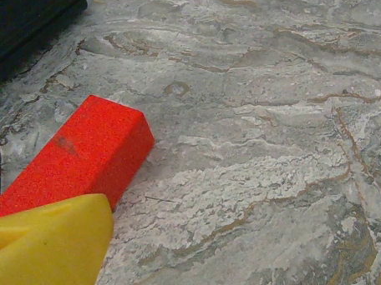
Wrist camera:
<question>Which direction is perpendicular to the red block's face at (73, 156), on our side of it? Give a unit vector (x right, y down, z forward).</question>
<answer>(-0.12, -0.48, -0.87)</answer>
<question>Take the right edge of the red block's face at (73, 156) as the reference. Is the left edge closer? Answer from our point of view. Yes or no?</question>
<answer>no</answer>
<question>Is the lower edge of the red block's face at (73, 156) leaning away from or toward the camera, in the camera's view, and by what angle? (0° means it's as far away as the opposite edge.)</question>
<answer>29° toward</answer>
